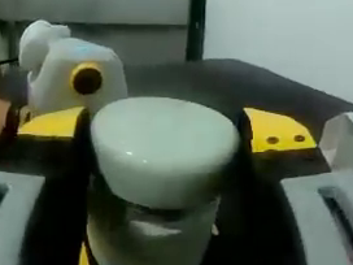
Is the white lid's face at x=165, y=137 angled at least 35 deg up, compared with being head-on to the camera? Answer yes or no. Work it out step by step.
Normal (right, down, forward): x=0.08, y=-0.78, z=-0.61
Result: yes
